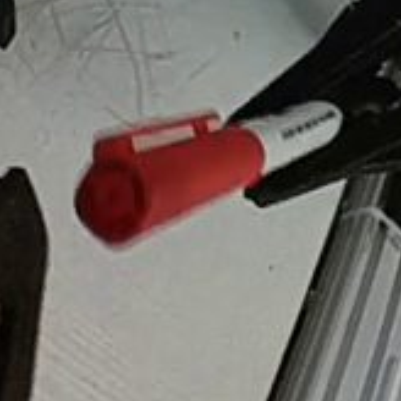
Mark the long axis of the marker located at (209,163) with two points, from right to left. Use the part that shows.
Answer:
(342,116) and (74,204)
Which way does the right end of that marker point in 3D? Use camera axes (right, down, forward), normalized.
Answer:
x=0.48, y=-0.20, z=0.85
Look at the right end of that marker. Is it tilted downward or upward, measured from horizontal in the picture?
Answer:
upward
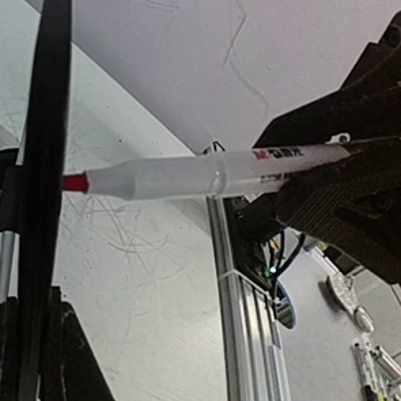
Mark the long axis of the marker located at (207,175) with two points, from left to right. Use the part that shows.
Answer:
(64,188) and (350,156)
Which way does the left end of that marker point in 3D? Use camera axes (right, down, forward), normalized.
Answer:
x=-0.84, y=0.10, z=-0.53
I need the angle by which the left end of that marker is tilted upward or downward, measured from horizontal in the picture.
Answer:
downward by 6 deg
